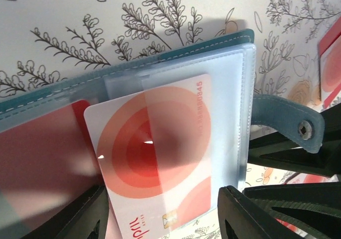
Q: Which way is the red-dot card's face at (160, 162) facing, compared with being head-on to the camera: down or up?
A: Down.
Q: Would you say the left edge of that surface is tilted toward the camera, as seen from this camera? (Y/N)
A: Y
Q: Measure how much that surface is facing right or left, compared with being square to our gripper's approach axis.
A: Right by 26°.
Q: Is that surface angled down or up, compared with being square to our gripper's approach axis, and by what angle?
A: 0°.
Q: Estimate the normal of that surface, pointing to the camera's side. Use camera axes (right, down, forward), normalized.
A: (0.46, 0.38, -0.80)
